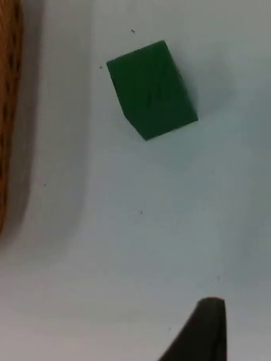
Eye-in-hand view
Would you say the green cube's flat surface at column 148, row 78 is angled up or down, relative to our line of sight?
up
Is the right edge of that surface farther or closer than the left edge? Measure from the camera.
closer
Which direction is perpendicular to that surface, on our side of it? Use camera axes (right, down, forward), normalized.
[-0.31, -0.27, -0.91]
